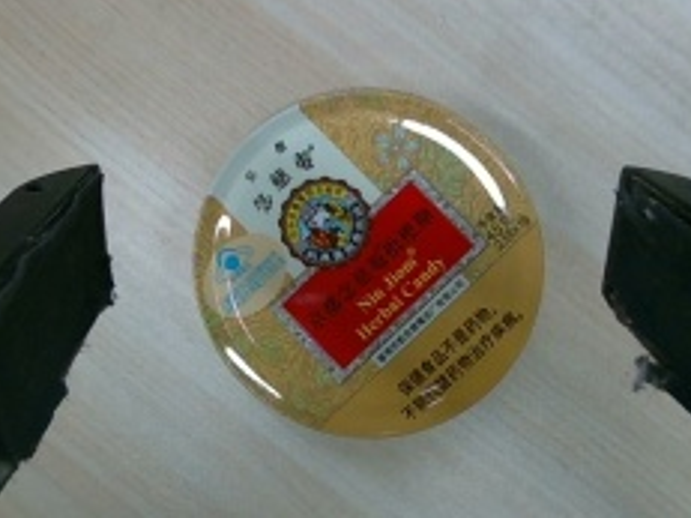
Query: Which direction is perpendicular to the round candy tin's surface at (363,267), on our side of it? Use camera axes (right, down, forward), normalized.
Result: (0.00, 0.16, -0.99)
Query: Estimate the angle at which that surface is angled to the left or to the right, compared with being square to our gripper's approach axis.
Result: 5° left
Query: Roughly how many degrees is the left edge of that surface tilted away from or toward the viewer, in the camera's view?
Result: 1° toward
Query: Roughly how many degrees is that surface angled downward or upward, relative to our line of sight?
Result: 10° down
